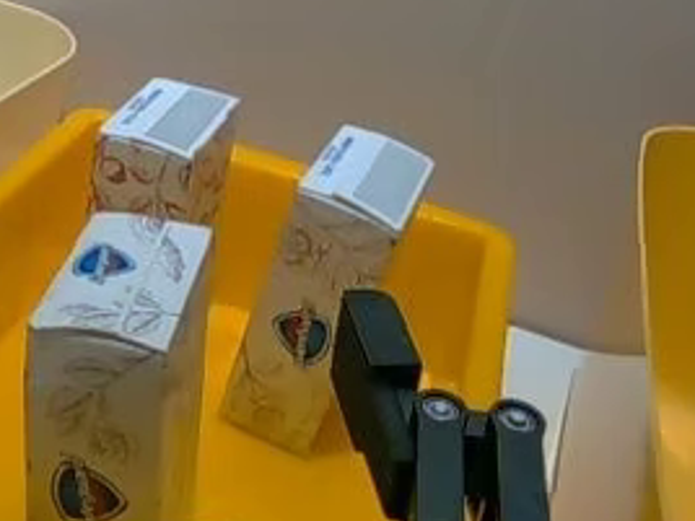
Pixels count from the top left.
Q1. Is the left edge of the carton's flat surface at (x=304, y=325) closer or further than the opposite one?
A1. Further.

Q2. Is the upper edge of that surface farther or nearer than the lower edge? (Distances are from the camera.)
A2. Nearer.

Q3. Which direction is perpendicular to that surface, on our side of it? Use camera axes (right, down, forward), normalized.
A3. (-0.28, 0.42, -0.86)

